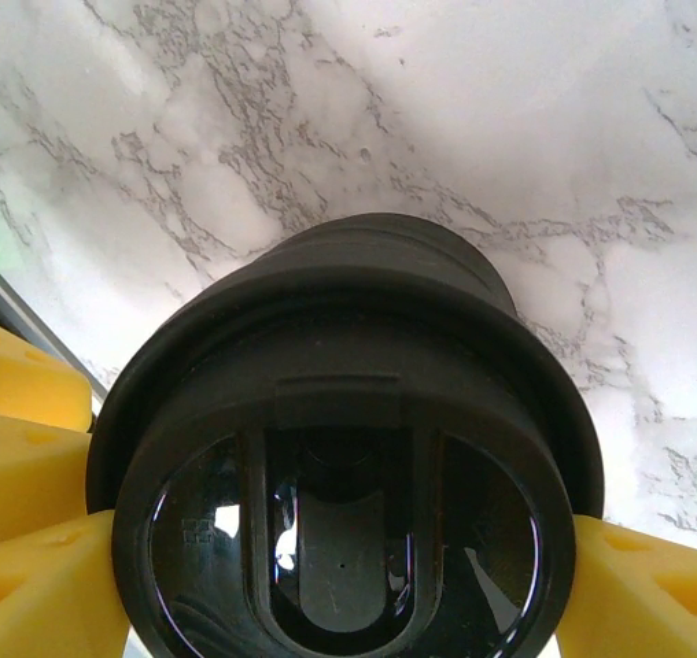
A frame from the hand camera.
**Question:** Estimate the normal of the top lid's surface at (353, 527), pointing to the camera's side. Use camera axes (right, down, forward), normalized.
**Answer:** (-0.03, 0.26, -0.97)

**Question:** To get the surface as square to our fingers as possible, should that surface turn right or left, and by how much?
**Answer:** turn it right by 2 degrees

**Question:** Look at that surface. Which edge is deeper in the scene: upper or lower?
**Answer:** the lower edge

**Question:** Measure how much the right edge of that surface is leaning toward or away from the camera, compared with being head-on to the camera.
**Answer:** toward the camera by 2 degrees

